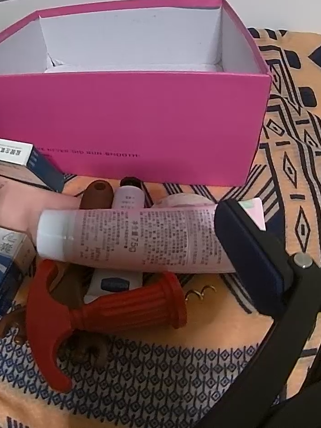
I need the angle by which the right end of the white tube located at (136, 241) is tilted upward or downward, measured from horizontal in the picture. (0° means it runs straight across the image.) Down by 4 degrees.
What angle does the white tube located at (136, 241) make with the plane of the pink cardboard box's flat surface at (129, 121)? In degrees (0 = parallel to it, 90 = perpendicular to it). 10 degrees.
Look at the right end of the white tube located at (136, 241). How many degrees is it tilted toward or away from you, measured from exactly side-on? Away by 3 degrees.
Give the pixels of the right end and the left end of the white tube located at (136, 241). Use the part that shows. (236, 243) and (37, 229)
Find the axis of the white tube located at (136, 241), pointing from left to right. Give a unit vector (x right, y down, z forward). (0.99, 0.07, 0.13)
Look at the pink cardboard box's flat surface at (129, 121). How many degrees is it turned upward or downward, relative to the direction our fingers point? Down by 25 degrees.
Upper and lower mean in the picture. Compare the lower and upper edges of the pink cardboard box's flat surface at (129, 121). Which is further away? Lower.
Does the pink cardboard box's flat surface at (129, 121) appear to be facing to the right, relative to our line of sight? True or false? False.
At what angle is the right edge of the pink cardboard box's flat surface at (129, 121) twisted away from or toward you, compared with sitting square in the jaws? Toward by 18 degrees.
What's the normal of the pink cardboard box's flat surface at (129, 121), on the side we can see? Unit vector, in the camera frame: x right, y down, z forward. (-0.16, 0.82, -0.55)
